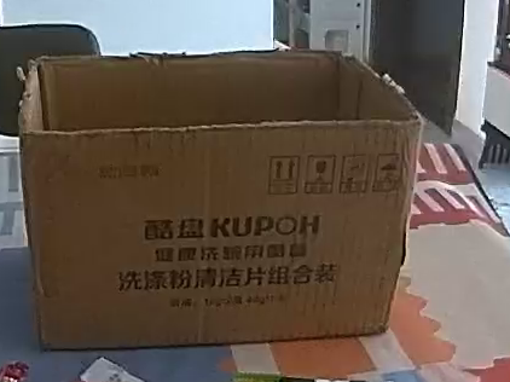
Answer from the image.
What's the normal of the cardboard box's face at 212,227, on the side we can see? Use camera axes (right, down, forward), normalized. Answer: (0.18, 0.46, -0.87)
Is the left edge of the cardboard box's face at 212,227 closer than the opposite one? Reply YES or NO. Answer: YES
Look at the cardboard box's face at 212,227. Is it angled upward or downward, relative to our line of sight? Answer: downward
